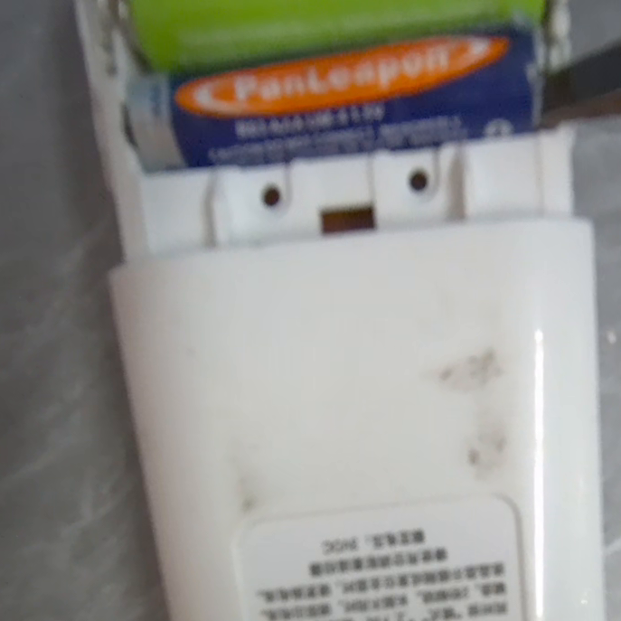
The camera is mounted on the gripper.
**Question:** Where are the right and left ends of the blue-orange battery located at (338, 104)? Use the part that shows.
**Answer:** (540, 71) and (133, 139)

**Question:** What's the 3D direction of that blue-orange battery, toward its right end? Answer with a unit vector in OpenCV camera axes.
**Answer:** [0.97, -0.17, -0.15]

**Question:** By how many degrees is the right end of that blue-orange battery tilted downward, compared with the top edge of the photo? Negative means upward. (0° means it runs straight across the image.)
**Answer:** -9

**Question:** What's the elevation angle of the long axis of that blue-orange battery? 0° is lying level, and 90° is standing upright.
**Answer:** 2°.

